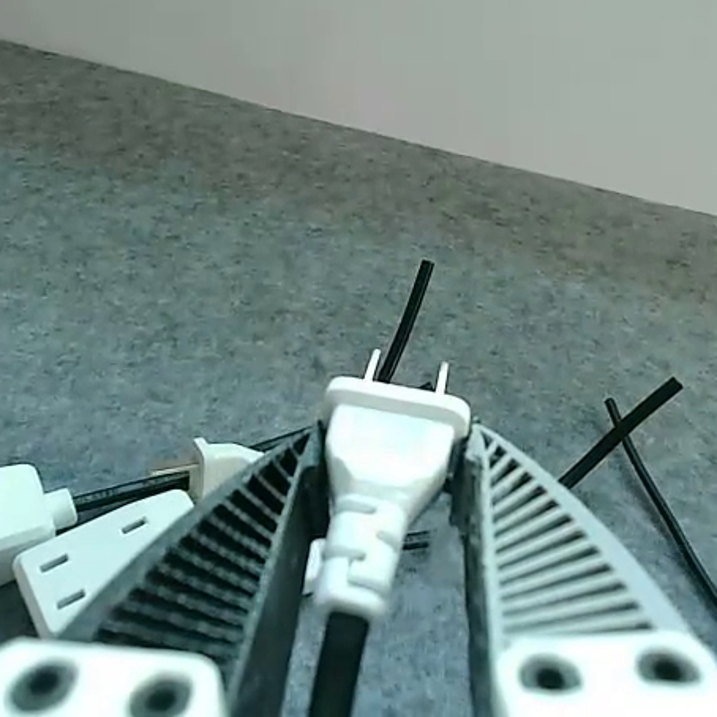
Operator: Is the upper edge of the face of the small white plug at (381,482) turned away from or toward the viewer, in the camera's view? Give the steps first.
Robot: Normal (right, down, forward): x=0.00, y=-0.61, z=-0.79
Result: away
